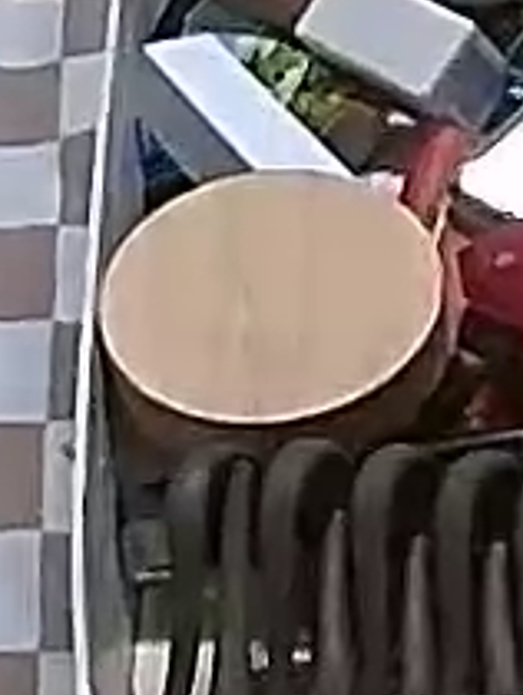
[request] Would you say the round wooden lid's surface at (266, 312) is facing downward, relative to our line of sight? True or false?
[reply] False
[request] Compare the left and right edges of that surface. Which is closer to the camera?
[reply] The right edge
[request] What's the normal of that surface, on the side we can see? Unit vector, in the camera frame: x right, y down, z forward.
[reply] (-0.12, -0.67, -0.73)
